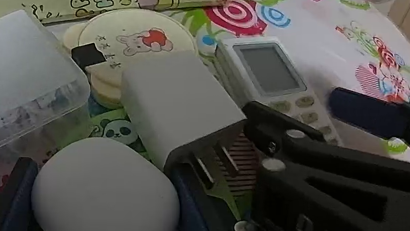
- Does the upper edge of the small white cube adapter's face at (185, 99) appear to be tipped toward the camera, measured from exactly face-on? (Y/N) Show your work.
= Normal (right, down, forward): (0.22, -0.58, -0.78)
Result: N
